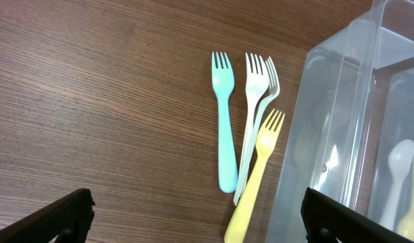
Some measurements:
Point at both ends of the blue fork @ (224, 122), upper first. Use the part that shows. (221, 51) and (228, 192)
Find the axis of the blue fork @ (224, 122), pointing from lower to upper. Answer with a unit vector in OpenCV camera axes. [-0.05, -1.00, 0.04]
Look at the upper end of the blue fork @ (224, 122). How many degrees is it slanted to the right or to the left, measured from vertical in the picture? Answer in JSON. {"direction": "left", "degrees": 3}
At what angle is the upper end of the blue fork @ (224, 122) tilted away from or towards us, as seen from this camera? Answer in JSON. {"direction": "away", "degrees": 2}
